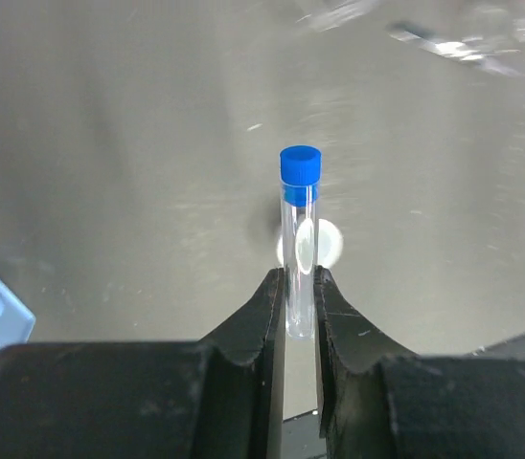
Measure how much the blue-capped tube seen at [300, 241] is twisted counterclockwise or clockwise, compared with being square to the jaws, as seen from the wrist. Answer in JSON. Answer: {"direction": "CW", "degrees": 1}
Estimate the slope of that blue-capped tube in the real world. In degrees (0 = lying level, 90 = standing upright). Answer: 14°
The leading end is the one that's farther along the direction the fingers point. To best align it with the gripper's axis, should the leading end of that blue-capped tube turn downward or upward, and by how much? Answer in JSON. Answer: {"turn": "down", "degrees": 74}
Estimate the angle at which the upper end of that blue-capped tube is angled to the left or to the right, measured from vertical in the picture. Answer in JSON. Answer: {"direction": "none", "degrees": 0}
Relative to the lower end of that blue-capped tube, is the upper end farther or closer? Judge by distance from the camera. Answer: Closer
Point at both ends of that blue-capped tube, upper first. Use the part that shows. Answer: [300, 145] and [300, 339]
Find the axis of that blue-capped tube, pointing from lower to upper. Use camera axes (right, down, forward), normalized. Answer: (-0.06, -0.83, -0.55)
